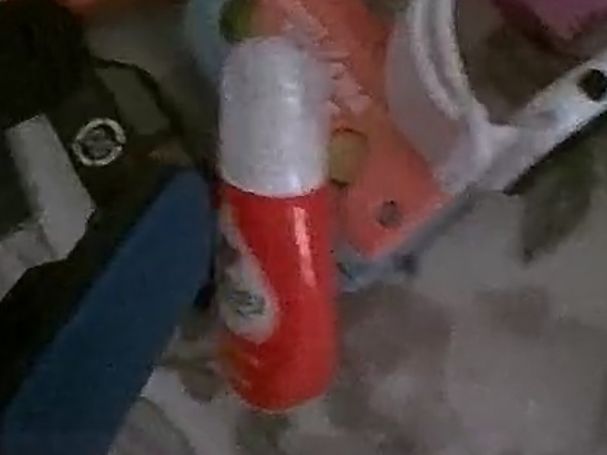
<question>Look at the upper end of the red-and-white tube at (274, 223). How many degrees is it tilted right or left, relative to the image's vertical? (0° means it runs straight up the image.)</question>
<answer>0 deg</answer>
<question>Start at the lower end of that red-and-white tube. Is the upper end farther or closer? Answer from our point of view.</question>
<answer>closer</answer>
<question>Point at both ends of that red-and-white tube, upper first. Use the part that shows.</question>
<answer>(279, 35) and (278, 410)</answer>
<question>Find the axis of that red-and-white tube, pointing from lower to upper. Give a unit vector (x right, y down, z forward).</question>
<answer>[0.03, -0.89, -0.46]</answer>
